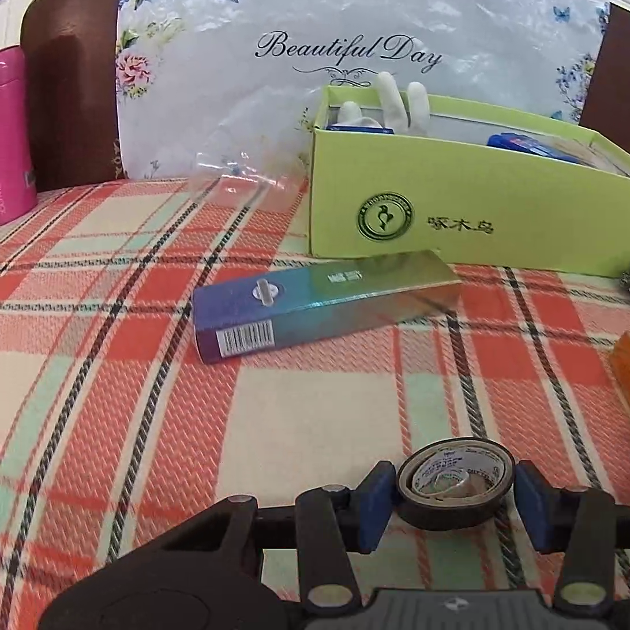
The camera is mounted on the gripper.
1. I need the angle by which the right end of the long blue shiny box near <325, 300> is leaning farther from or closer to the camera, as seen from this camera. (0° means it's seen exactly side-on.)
16 degrees farther from the camera
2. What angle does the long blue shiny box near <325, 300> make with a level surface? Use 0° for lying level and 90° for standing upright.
0 degrees
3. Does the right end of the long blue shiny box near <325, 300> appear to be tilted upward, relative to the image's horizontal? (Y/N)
Y
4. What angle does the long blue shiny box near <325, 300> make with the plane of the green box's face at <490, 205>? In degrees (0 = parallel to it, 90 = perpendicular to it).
18 degrees
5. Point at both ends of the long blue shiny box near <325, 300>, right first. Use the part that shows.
<460, 277> and <193, 328>
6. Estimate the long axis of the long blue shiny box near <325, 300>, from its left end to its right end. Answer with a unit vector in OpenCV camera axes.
[0.96, -0.19, 0.22]
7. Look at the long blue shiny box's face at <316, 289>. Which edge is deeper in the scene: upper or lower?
The upper edge
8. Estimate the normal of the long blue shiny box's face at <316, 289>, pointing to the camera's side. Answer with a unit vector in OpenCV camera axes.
[-0.01, -0.78, -0.62]
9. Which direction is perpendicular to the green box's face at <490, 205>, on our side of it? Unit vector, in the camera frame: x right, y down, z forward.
[-0.01, 0.66, -0.75]
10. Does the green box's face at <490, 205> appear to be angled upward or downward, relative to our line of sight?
Downward
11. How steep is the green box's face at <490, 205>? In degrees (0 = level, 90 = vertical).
88 degrees
